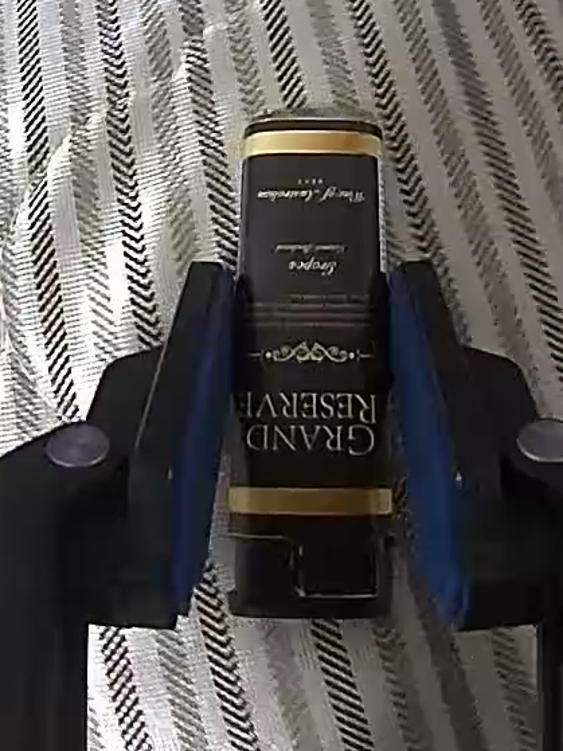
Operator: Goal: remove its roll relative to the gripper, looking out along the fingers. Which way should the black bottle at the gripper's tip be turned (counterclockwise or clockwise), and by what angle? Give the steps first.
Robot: Ends: upper (308,117); lower (310,618)
Axis, lower to upper (right, down, forward): [0.01, -0.99, 0.13]
Fingers: [0.02, -0.59, 0.81]
Result: 0°.
